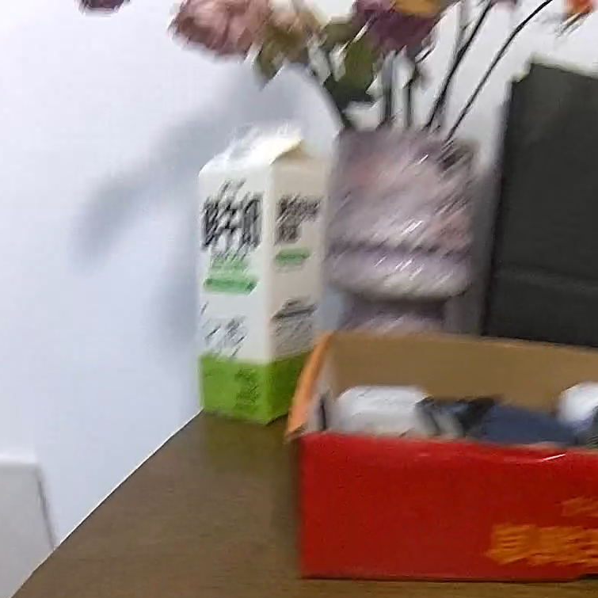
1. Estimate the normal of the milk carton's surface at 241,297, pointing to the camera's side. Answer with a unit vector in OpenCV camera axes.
(-0.55, 0.10, -0.83)
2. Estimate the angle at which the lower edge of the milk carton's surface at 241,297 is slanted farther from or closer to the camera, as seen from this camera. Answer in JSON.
{"direction": "farther", "degrees": 8}
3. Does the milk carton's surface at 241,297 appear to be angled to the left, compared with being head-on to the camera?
yes
